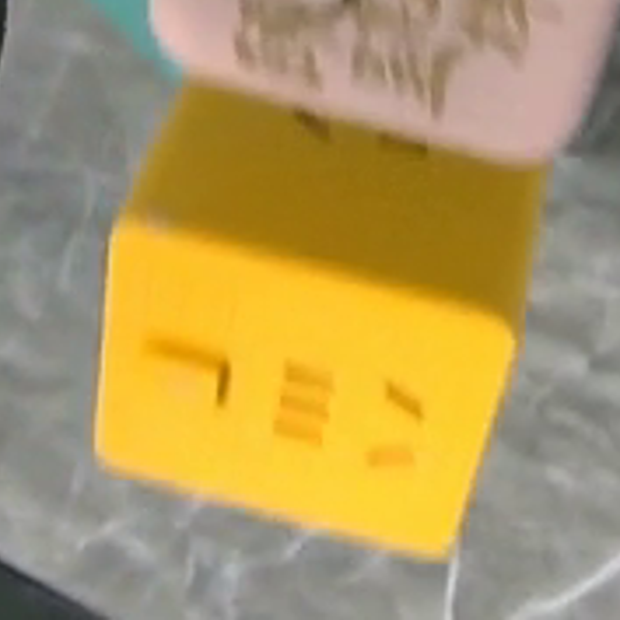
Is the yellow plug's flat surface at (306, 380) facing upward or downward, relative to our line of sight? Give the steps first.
Normal (right, down, forward): [-0.23, 0.75, -0.62]
Result: Down.
